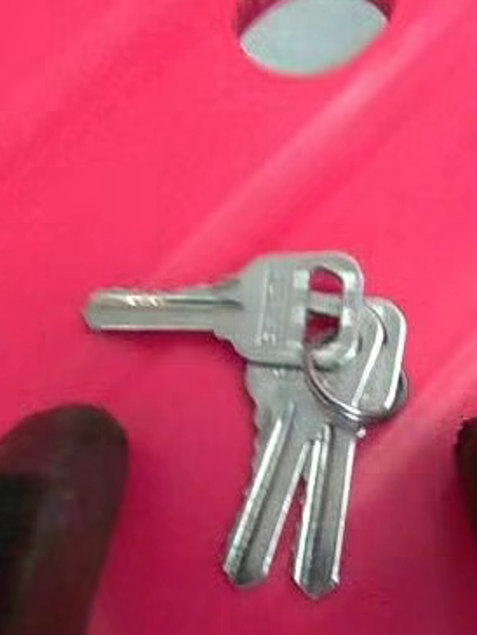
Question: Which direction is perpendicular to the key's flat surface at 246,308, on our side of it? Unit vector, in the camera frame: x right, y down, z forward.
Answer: x=-0.23, y=-0.37, z=-0.90

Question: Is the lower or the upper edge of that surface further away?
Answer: Upper

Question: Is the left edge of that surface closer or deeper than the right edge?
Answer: Deeper

